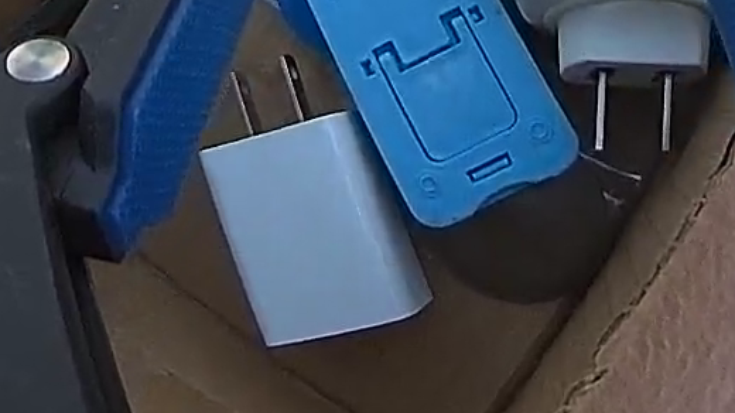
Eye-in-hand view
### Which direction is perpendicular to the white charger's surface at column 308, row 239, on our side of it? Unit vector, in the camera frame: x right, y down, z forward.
[-0.28, 0.11, -0.95]

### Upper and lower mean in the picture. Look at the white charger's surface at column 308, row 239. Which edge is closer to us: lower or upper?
the upper edge

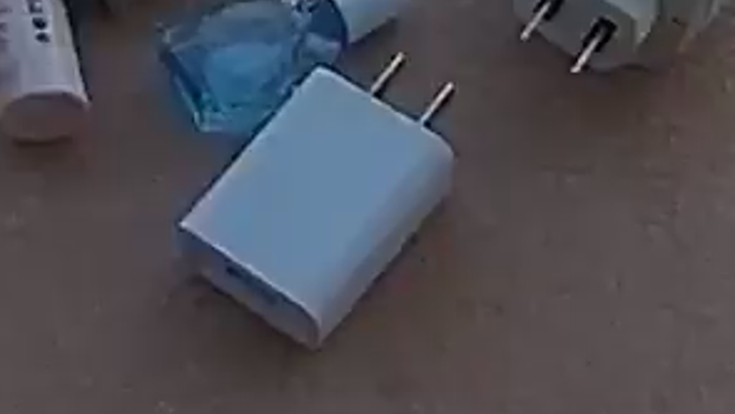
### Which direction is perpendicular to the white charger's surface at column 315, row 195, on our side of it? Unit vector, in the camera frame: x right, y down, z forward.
[0.01, -0.43, -0.90]

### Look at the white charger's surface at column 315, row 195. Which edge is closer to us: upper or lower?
the lower edge

